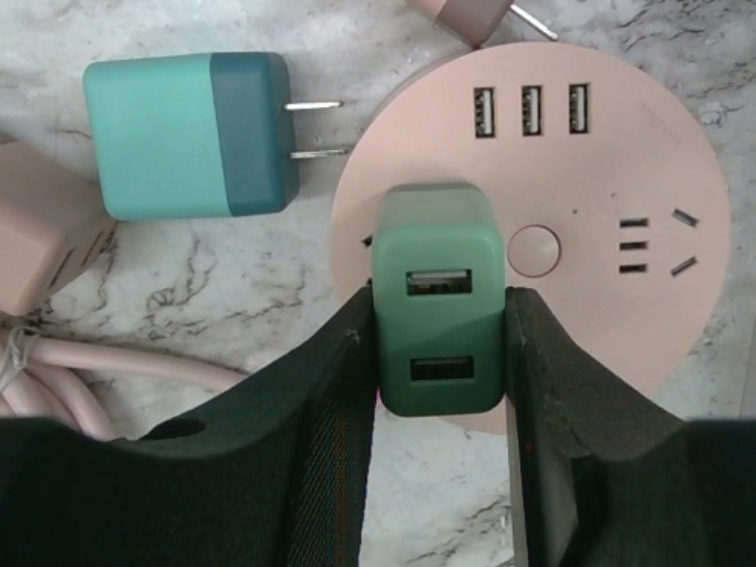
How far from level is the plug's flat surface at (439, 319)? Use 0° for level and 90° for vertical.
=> 4°.
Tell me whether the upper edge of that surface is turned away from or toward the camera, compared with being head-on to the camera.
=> Toward.
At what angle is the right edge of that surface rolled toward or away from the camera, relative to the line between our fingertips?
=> Away by 5°.
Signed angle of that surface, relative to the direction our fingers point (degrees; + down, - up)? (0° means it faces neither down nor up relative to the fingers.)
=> -41
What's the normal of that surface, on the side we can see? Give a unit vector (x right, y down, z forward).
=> [-0.05, 0.25, -0.97]
